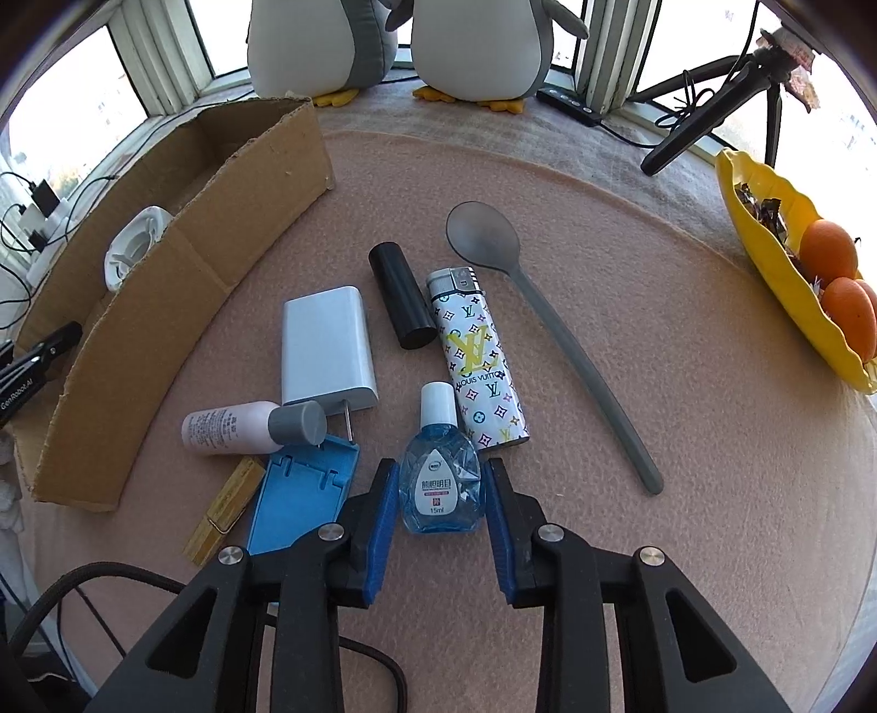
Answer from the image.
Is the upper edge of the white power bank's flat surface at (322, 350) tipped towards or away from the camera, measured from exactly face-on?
Away.
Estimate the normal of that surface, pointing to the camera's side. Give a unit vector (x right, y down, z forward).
[0.00, -0.43, -0.90]
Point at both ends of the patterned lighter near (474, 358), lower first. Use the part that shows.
(501, 448) and (446, 268)
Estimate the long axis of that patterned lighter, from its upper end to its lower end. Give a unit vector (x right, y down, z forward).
[0.24, 0.88, -0.40]
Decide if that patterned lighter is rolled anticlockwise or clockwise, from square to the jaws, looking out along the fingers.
Anticlockwise.
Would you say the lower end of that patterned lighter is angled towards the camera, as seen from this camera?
Yes.
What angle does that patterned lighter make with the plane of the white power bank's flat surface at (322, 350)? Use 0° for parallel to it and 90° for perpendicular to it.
1°.
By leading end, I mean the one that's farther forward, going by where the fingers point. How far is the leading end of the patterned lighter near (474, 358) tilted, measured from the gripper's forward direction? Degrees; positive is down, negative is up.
-55
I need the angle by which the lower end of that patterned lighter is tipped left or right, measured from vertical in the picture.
17° right.
